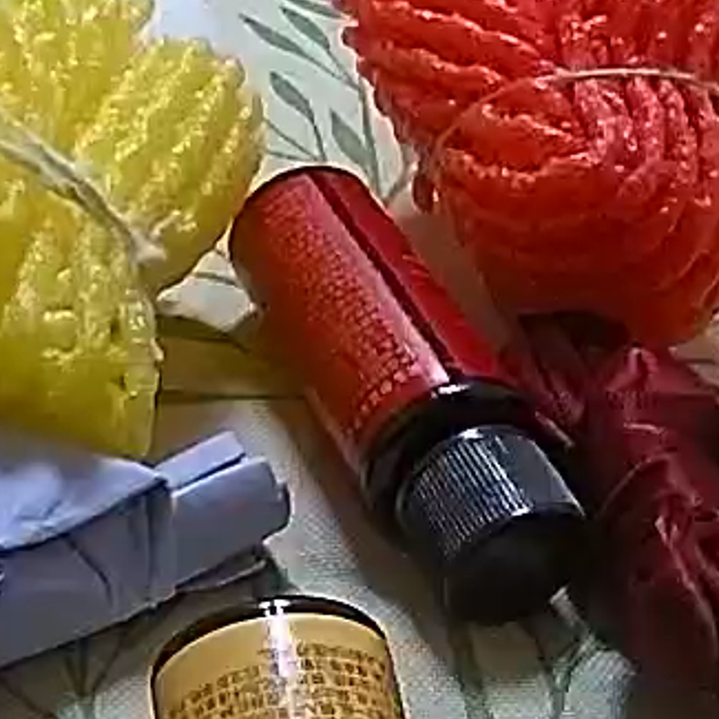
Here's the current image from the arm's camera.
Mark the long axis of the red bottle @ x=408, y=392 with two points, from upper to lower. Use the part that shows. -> x=265, y=181 and x=548, y=605
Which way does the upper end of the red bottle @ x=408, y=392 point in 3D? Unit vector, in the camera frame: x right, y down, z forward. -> (-0.42, -0.65, 0.64)
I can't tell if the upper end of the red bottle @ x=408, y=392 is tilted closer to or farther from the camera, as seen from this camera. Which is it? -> Farther from the camera
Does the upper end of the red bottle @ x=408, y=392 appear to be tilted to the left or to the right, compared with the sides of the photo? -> To the left
